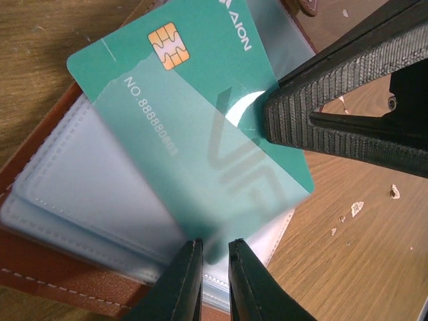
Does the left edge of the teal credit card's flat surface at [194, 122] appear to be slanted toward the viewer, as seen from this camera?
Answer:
yes
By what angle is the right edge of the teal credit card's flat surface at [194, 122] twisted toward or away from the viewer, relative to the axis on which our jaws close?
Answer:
away from the viewer by 19 deg
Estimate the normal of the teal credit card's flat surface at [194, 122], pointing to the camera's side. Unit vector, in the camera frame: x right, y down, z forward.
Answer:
x=0.33, y=0.25, z=-0.91
